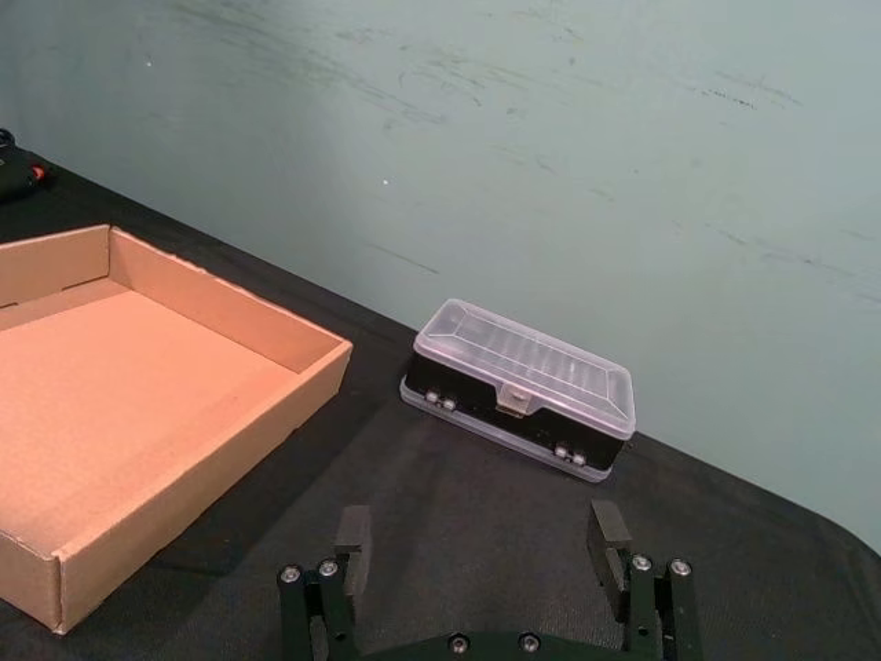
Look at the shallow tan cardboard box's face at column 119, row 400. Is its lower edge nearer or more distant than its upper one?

Nearer

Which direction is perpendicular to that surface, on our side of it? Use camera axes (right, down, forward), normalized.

x=0.31, y=-0.84, z=-0.43

